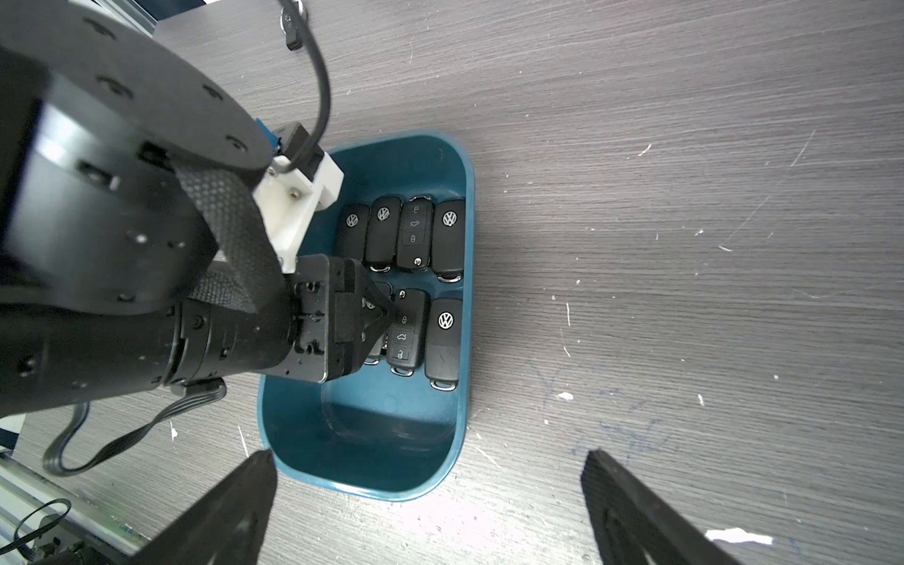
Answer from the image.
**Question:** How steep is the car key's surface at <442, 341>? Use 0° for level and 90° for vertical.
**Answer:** 5°

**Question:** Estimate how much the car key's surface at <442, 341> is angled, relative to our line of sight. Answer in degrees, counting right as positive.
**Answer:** -25

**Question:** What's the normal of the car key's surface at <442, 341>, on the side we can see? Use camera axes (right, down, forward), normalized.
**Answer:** [-0.40, -0.24, -0.89]

